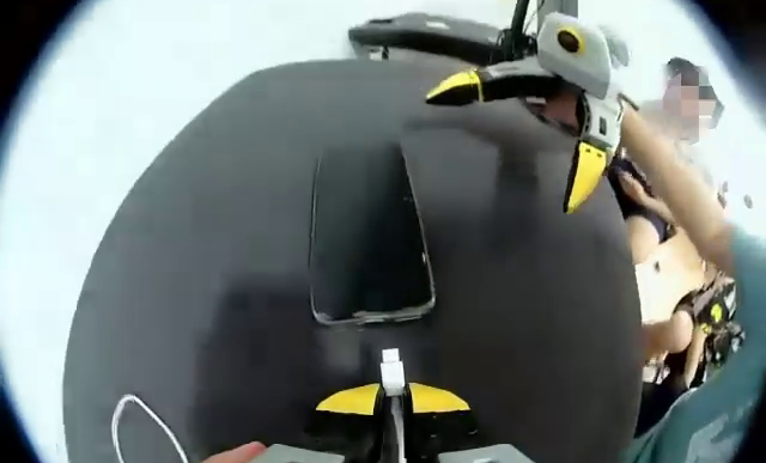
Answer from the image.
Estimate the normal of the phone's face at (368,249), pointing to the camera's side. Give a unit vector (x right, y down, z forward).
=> x=-0.05, y=-0.58, z=-0.82
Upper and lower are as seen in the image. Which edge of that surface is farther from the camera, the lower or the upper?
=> The upper edge.
